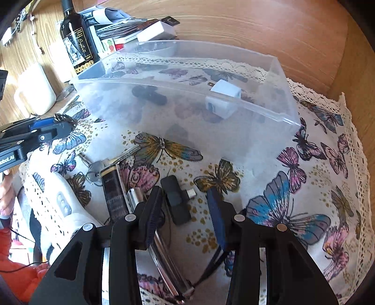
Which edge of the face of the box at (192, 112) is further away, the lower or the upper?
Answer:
The lower edge
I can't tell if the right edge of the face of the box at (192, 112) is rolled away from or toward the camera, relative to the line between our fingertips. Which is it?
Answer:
Toward the camera
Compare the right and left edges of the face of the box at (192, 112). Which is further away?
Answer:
The left edge
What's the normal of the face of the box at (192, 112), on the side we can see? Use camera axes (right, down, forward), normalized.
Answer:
x=-0.40, y=0.80, z=-0.45
